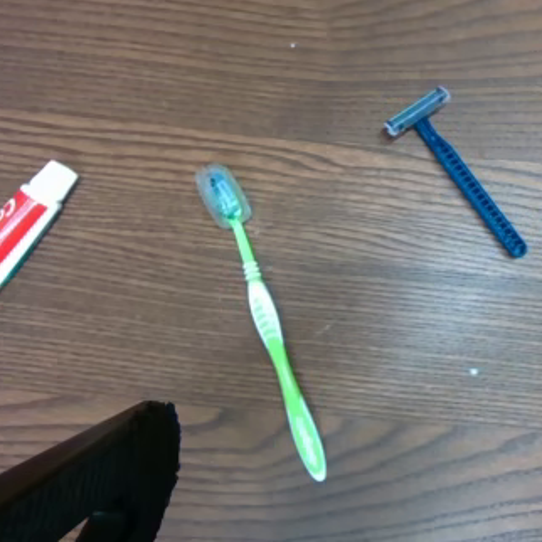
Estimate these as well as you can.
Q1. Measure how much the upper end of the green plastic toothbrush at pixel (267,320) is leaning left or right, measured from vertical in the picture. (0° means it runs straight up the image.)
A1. left by 18 degrees

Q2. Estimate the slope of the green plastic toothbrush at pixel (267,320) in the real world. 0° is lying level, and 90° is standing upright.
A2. 1 degree

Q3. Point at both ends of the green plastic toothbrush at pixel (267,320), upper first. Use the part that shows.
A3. (216,163) and (320,481)

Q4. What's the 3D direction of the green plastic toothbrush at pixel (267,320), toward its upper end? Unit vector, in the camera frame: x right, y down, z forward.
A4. [-0.31, -0.94, 0.13]

